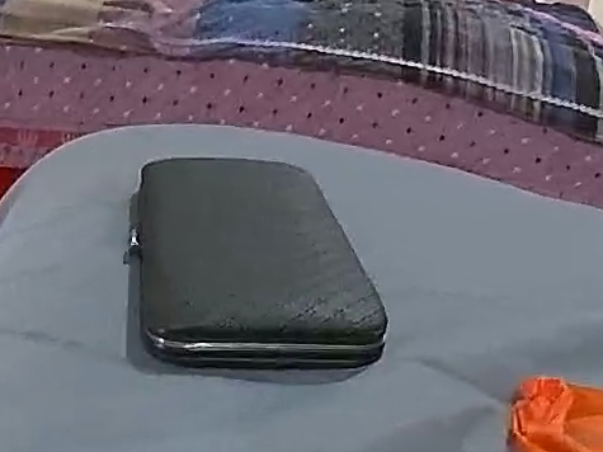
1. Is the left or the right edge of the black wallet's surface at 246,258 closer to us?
left
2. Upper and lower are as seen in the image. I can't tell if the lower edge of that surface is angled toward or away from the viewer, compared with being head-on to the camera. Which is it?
toward
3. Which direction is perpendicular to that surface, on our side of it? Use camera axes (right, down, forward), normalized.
[0.13, -0.90, -0.41]
